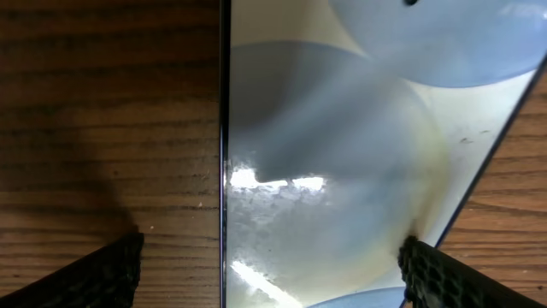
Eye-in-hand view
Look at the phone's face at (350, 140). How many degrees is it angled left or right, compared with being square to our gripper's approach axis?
right by 4 degrees
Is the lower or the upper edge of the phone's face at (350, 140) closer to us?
upper
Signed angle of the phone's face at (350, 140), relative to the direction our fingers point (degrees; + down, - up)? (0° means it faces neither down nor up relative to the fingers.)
3
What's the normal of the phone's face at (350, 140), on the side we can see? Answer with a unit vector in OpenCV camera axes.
x=0.06, y=0.49, z=-0.87
